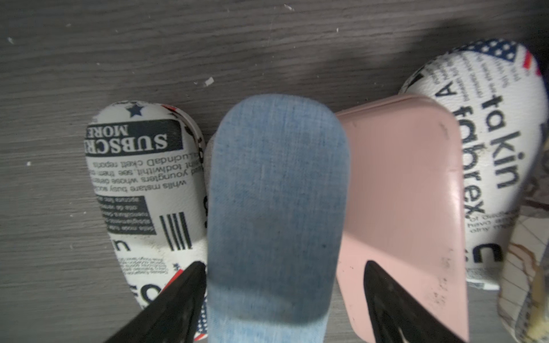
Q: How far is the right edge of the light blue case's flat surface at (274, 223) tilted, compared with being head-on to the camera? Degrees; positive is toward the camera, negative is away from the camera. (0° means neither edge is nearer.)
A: 5
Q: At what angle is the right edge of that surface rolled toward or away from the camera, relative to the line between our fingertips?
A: 3° toward the camera
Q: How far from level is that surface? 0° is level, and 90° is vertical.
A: 10°
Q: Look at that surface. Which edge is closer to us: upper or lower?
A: The upper edge
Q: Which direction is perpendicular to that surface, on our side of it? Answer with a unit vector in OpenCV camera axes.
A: [-0.08, 0.17, -0.98]
